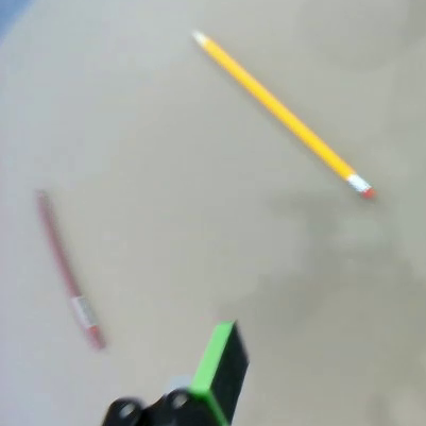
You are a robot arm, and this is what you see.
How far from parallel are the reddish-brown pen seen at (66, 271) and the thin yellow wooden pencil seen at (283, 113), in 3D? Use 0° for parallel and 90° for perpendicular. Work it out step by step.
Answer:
Ends: upper (39, 191); lower (101, 349)
Axis, lower to upper (right, down, forward): x=-0.43, y=-0.88, z=0.19
Other ends: right (371, 196); left (193, 32)
Other axis, left to right: x=0.67, y=0.69, z=-0.26
Result: 18 degrees
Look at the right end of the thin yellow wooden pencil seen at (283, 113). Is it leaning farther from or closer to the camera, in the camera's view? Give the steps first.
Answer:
Ends: right (371, 196); left (193, 32)
Axis, left to right (right, down, forward): x=0.67, y=0.69, z=-0.26
Result: closer
